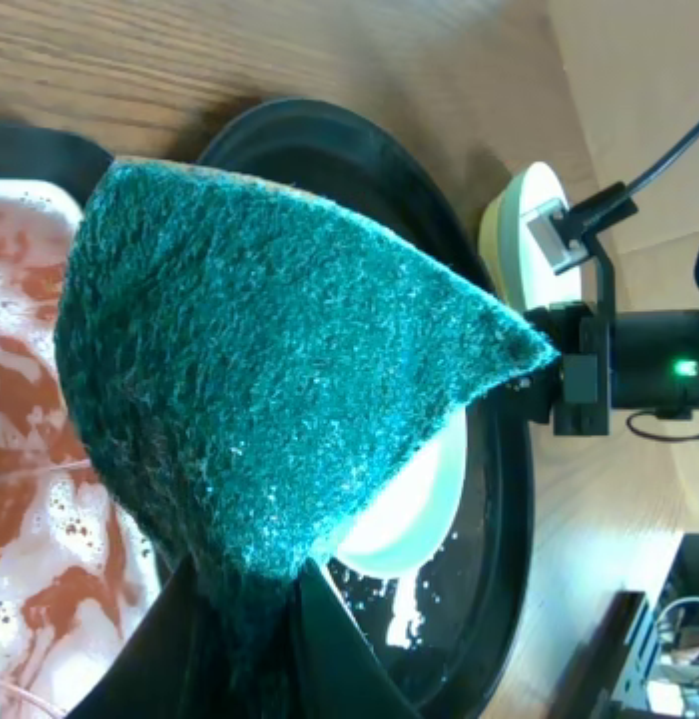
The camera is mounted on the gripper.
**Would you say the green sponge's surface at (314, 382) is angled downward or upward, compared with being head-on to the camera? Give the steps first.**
Normal (right, down, forward): [0.34, -0.18, -0.92]
Result: up

